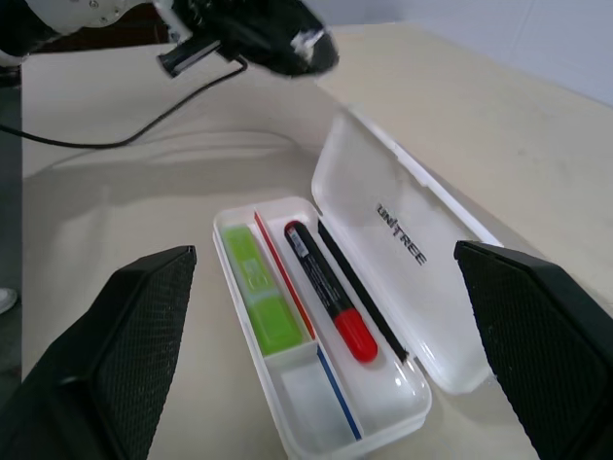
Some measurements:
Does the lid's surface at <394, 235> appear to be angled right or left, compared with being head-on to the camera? left
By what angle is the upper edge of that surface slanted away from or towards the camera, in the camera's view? 9 deg towards the camera
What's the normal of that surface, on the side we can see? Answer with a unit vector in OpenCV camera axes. x=-0.89, y=0.09, z=-0.45
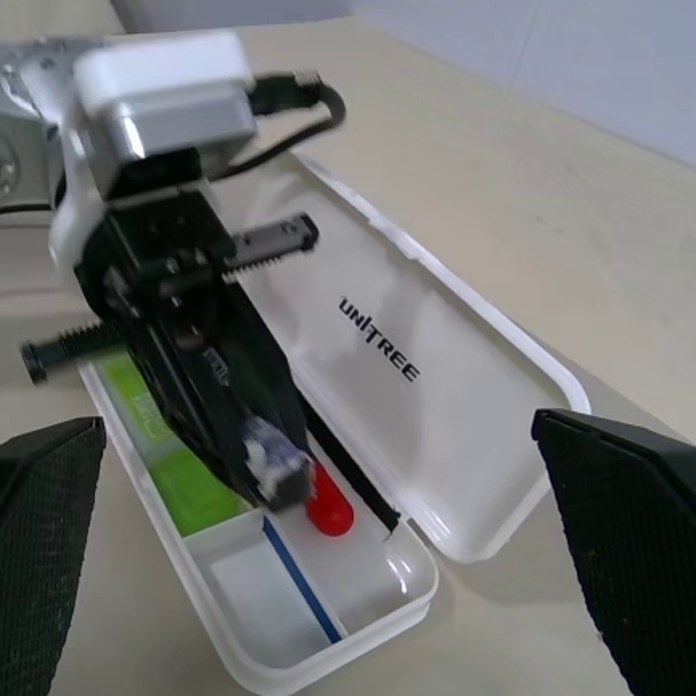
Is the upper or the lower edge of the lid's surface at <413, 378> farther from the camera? the lower edge
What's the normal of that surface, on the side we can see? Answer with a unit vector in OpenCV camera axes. x=-0.76, y=0.11, z=-0.64
